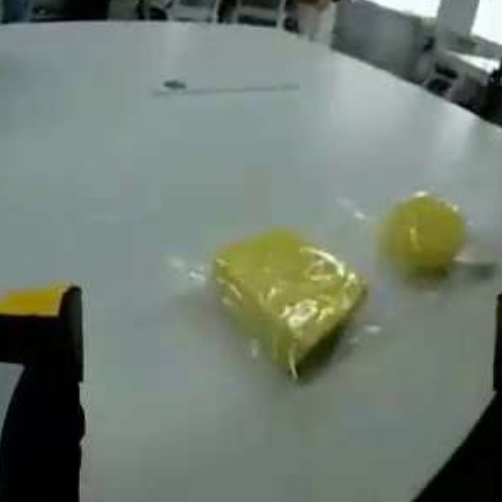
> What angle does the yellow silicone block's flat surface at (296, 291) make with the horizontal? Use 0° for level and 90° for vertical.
5°
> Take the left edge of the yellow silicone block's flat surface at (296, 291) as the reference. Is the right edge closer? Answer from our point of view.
No
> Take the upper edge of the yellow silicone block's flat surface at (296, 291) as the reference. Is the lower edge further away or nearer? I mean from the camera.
Nearer
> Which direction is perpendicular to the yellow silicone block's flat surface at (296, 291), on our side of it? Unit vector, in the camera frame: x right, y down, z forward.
[0.18, -0.65, -0.74]
